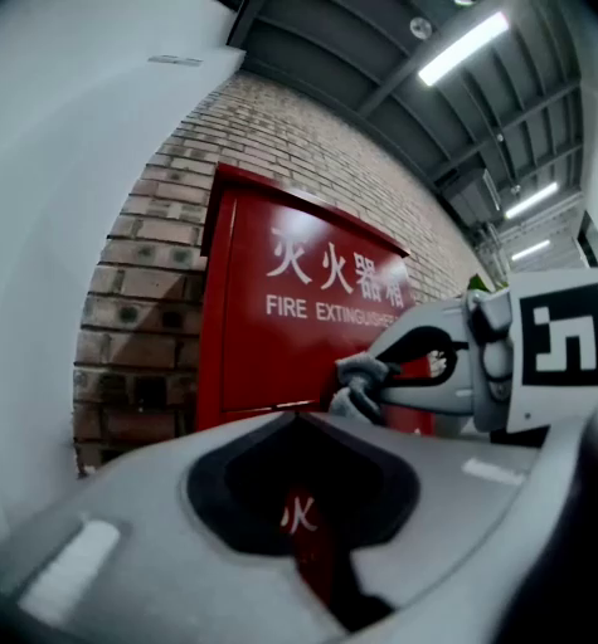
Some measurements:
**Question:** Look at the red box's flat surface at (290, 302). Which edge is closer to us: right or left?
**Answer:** The left edge.

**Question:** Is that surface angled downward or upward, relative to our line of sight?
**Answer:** Upward.

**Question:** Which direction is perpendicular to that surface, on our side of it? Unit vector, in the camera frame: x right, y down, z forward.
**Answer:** [0.50, -0.25, -0.83]

